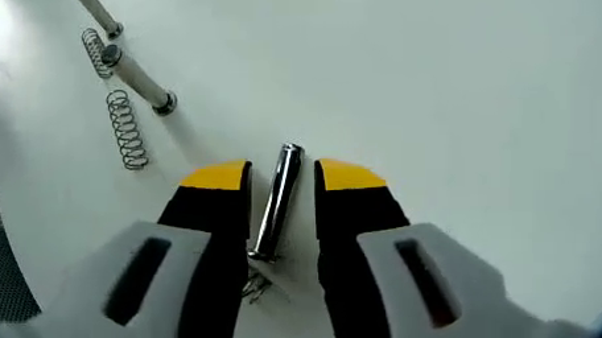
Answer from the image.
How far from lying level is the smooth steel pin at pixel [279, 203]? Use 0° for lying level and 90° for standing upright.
1 deg
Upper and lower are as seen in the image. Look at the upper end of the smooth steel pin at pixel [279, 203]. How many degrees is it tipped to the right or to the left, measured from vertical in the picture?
to the right by 15 deg
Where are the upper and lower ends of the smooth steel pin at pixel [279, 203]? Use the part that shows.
[294, 144] and [262, 260]
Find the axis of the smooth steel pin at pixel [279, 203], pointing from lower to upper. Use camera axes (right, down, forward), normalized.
x=0.22, y=-0.96, z=0.15
